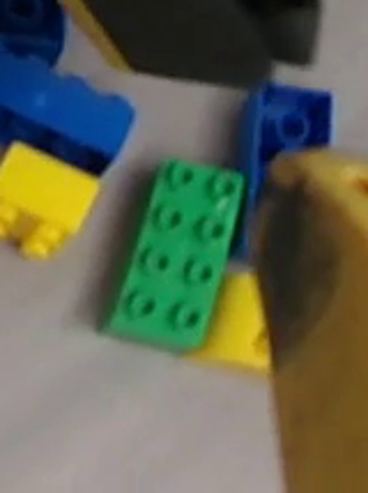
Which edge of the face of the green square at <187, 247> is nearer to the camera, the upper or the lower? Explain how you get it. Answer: Normal (right, down, forward): [0.30, -0.27, -0.92]
Result: lower
